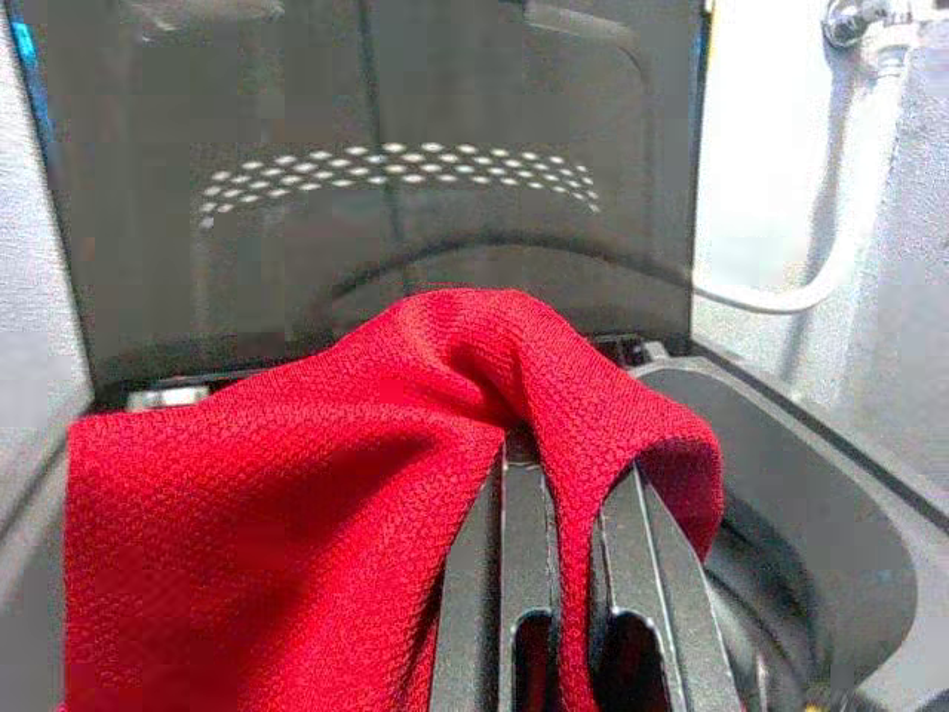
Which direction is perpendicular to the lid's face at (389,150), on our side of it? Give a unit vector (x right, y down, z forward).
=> x=0.27, y=0.36, z=-0.90
